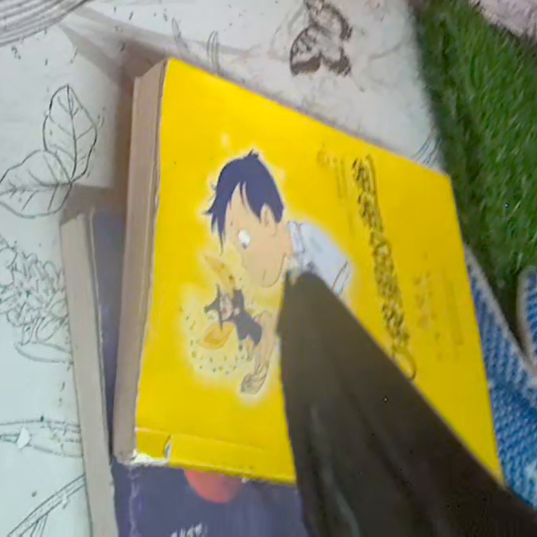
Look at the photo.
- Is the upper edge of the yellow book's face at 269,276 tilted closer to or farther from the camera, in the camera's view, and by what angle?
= 5° farther.
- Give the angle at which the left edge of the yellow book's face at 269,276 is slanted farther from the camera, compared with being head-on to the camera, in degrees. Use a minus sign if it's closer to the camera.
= -45
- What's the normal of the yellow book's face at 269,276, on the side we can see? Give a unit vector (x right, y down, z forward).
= [0.71, -0.07, -0.70]
